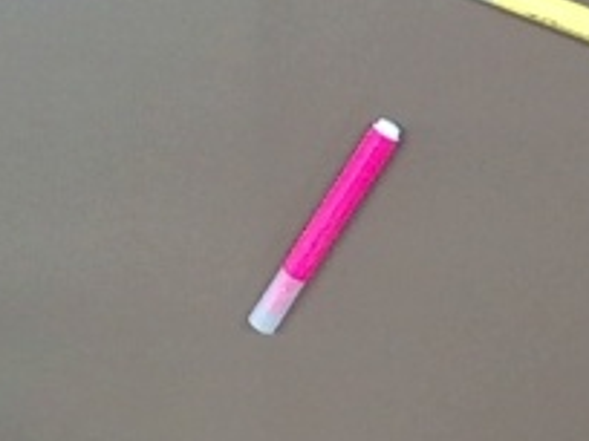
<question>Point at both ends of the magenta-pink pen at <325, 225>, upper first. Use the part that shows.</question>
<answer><392, 121> and <258, 330></answer>
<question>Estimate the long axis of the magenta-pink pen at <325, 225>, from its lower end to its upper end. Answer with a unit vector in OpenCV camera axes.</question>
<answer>(0.51, -0.81, -0.27)</answer>
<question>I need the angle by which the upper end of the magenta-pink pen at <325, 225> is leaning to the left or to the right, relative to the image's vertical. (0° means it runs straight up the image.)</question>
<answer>33 degrees to the right</answer>
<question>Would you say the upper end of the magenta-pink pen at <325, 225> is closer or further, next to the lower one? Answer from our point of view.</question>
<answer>Closer</answer>
